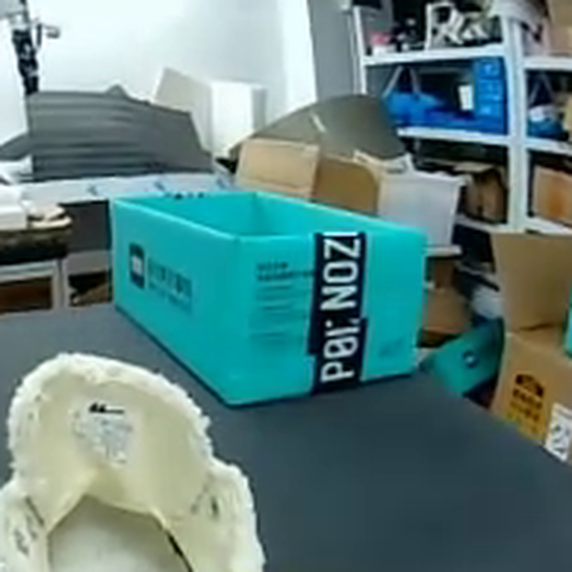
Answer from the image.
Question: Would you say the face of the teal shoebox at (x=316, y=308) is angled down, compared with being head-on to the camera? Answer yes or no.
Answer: yes

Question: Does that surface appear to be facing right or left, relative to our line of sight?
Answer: right

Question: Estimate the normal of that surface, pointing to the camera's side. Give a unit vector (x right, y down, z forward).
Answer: (0.53, 0.24, -0.81)

